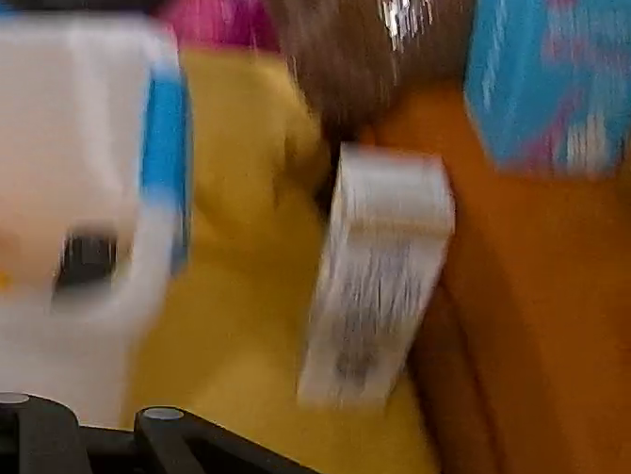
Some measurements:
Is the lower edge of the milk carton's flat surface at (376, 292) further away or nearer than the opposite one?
Further away

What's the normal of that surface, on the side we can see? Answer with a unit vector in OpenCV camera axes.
x=-0.01, y=0.64, z=-0.77

